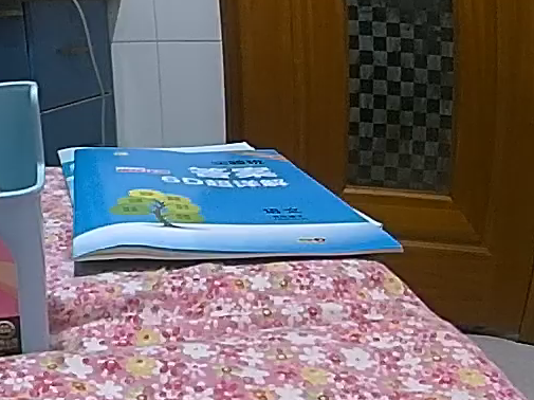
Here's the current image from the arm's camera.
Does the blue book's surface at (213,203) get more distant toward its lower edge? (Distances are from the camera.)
No
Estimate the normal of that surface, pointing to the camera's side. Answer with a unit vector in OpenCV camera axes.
[0.09, -0.97, -0.24]
